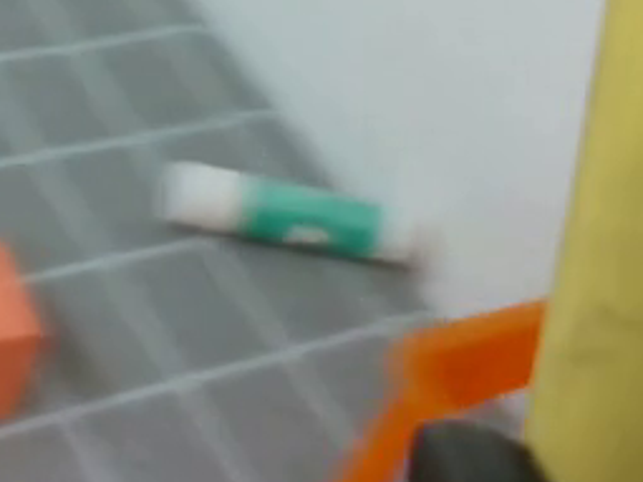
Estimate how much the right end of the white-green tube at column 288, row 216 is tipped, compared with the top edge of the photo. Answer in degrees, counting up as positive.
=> -12
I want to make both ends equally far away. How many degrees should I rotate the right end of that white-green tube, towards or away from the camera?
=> Turn it 19° towards the camera
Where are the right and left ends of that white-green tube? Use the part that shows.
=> column 419, row 243 and column 161, row 189
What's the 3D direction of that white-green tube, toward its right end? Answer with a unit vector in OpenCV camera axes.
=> x=0.92, y=0.19, z=0.35
